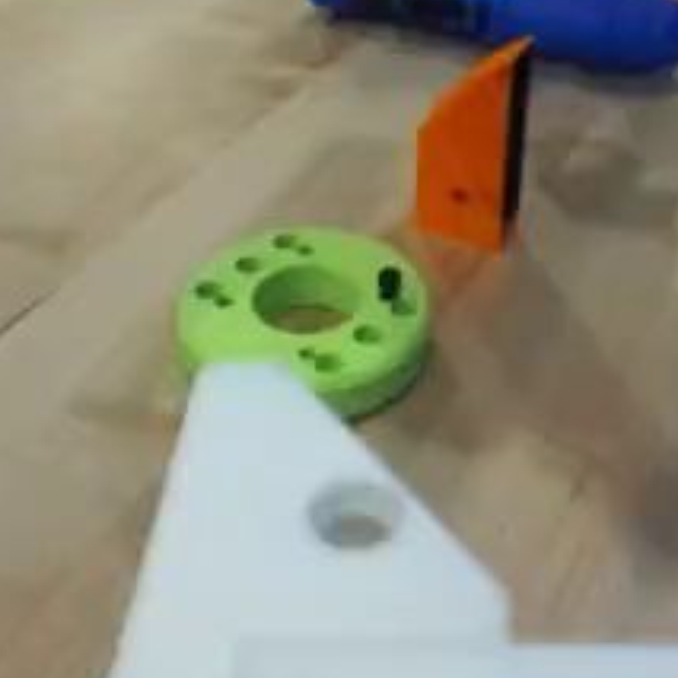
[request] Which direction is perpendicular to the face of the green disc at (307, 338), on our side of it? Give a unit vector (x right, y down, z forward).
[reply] (-0.02, -0.74, -0.67)
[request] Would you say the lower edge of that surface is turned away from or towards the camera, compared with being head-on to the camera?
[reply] Towards the camera
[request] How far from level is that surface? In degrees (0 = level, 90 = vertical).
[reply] 0°
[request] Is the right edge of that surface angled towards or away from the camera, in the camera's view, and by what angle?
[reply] 3° towards the camera
